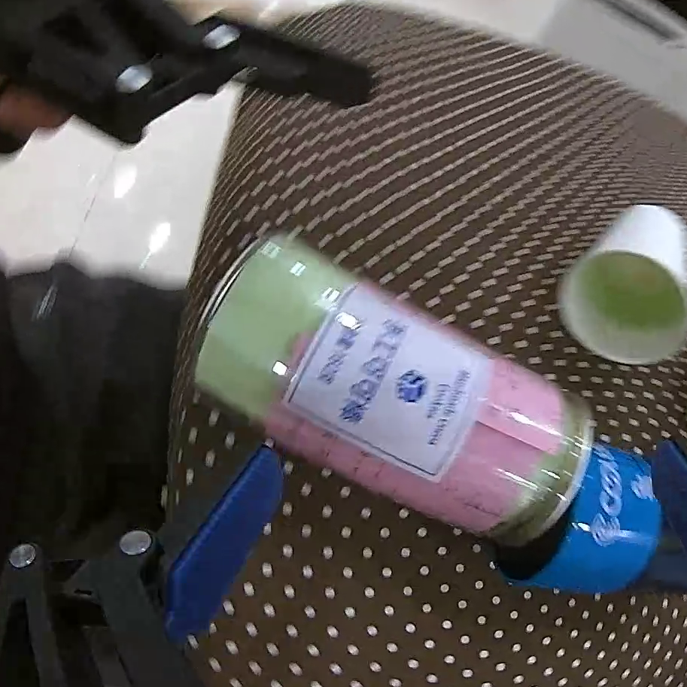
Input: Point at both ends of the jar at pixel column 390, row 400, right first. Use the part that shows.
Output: column 574, row 494 and column 215, row 292
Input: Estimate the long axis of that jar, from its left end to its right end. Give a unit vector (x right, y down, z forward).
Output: x=0.86, y=0.51, z=-0.02
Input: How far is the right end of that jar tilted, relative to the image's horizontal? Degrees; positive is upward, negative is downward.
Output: -29
